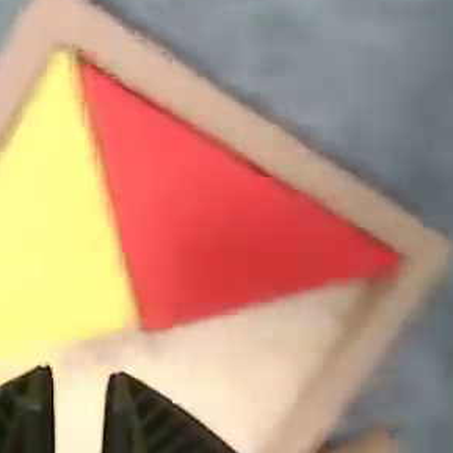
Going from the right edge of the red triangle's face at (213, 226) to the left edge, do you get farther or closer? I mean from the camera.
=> Closer.
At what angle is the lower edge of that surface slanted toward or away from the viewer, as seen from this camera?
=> Away from the viewer by 10 degrees.
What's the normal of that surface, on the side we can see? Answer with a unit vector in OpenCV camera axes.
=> x=0.22, y=0.16, z=-0.96
